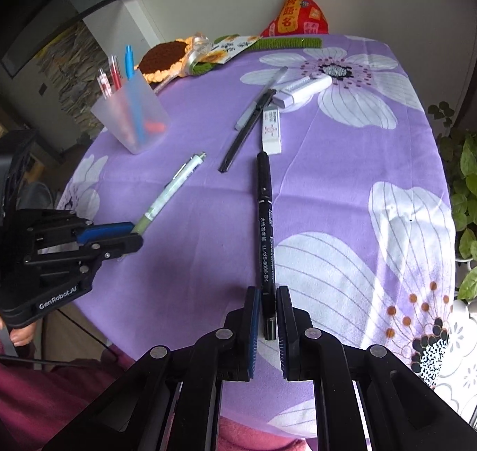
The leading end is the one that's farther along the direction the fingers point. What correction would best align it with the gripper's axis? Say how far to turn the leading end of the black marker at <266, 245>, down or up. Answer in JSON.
{"turn": "down", "degrees": 54}

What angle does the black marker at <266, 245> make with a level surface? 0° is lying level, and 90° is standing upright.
1°

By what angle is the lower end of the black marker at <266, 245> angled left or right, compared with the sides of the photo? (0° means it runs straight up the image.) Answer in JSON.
{"direction": "right", "degrees": 2}

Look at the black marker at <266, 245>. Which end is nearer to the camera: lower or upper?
the lower end

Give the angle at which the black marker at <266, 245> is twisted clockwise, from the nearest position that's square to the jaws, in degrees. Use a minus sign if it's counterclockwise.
-3

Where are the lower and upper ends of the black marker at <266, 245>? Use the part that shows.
<270, 340> and <263, 151>

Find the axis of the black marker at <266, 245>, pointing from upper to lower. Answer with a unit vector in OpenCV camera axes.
(-0.02, 0.91, -0.41)

